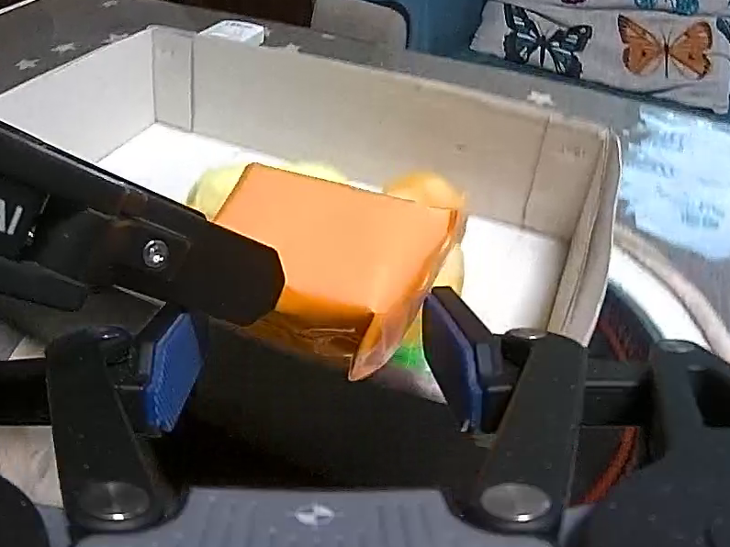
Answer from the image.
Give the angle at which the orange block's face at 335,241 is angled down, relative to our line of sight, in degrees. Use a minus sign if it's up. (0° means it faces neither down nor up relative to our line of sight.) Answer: -41
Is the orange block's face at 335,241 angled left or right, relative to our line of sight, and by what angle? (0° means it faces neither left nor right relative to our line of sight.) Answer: left by 3°
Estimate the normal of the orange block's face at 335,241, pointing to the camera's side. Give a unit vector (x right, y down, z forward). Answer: x=-0.01, y=-0.61, z=-0.79
